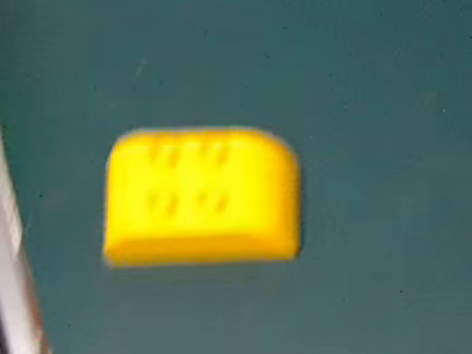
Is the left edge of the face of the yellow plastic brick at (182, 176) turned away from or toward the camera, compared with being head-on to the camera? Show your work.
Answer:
Normal (right, down, forward): x=-0.26, y=-0.49, z=-0.83
Result: Away
